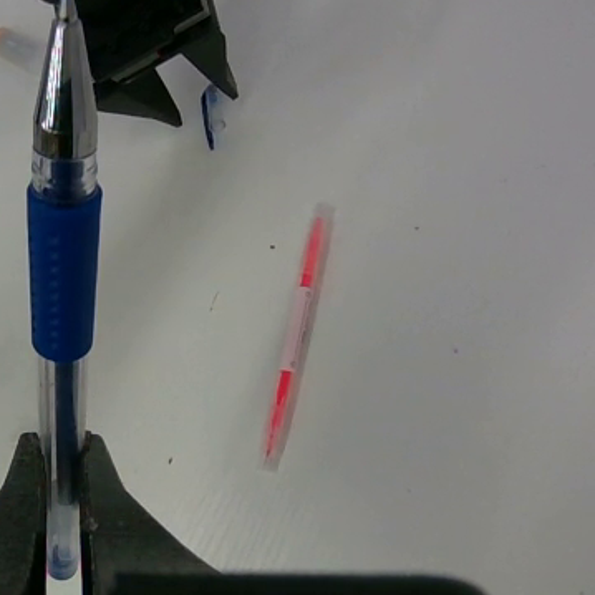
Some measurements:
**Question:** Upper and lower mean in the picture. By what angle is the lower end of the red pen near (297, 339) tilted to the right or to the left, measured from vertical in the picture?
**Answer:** to the left by 12°

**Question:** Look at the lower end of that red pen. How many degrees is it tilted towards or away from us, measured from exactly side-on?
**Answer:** towards us by 21°

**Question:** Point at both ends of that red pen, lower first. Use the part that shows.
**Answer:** (269, 468) and (324, 204)

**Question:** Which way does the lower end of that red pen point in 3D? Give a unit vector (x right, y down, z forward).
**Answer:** x=-0.17, y=0.90, z=-0.39

